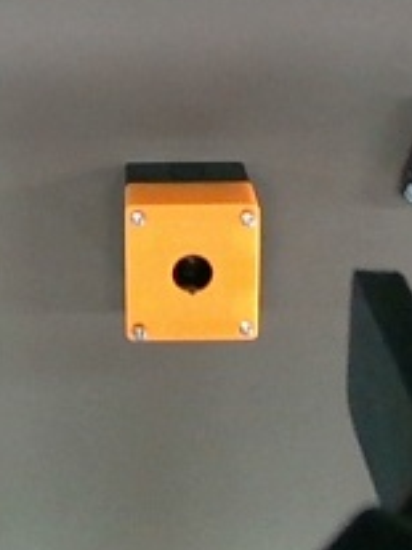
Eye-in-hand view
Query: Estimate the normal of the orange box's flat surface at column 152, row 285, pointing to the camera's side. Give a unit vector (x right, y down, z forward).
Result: x=0.10, y=0.47, z=-0.88
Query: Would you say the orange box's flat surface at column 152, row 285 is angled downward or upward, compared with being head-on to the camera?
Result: down
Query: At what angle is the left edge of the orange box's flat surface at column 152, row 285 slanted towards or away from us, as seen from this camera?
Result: 3° towards
